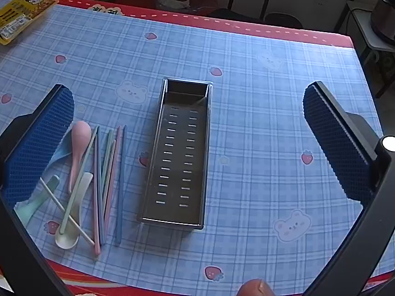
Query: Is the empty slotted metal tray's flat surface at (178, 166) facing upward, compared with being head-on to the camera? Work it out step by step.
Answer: Normal (right, down, forward): (0.10, -0.40, -0.91)
Result: Yes
